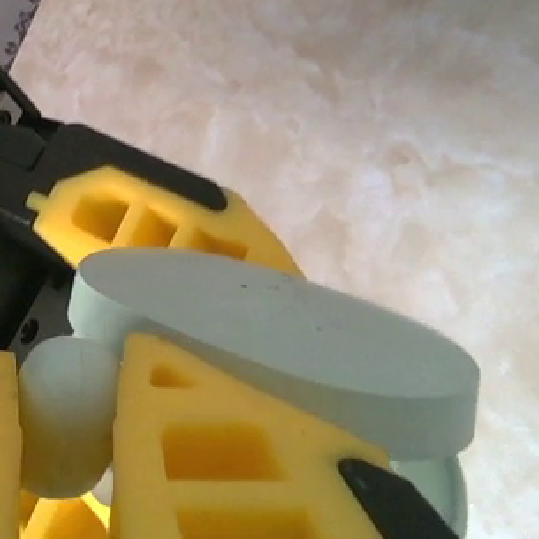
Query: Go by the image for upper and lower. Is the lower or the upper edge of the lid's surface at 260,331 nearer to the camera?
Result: The lower edge
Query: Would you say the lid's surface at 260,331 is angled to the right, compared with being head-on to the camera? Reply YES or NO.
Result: YES
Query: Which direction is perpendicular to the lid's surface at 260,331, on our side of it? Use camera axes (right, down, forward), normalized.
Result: (0.23, -0.93, -0.28)
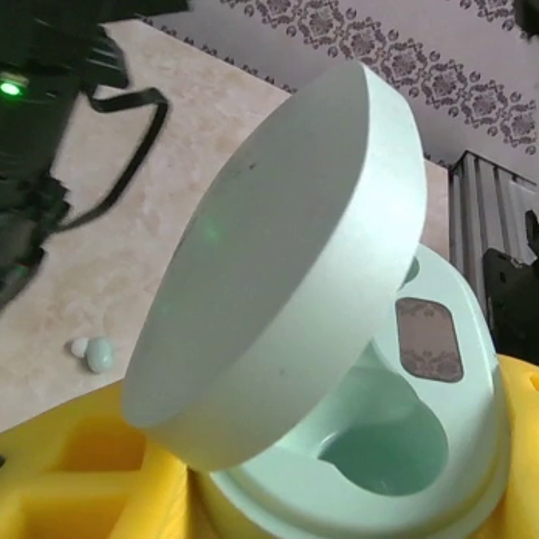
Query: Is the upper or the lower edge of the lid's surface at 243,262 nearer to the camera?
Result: The lower edge
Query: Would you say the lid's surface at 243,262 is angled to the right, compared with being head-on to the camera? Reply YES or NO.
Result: NO
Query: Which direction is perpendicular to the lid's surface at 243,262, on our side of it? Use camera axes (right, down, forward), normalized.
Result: (-0.75, -0.53, -0.39)
